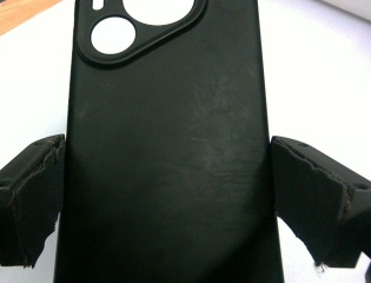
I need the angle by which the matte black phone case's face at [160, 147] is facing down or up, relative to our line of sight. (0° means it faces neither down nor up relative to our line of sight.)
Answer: 9° up
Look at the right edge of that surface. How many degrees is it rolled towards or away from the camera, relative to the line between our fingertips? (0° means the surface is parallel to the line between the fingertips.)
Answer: 1° away
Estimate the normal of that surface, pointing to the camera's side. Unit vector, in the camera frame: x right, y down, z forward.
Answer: x=0.19, y=-0.18, z=-0.97
